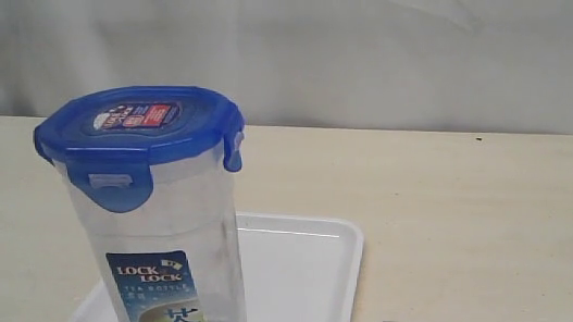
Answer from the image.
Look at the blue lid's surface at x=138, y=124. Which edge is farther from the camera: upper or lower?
upper
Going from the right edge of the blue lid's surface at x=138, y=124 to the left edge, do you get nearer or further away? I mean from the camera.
further away
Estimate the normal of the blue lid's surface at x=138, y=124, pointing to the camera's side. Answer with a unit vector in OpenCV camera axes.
(-0.07, -0.89, -0.44)
